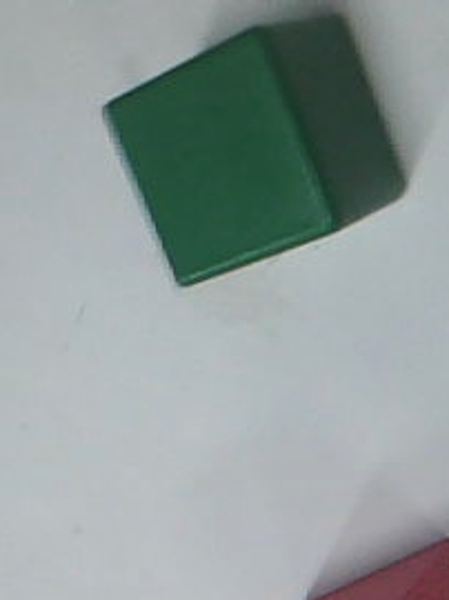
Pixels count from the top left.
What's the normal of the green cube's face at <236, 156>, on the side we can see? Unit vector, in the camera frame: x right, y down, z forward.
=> x=-0.49, y=0.30, z=-0.82
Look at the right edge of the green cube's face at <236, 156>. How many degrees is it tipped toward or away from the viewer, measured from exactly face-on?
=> Toward by 29°.
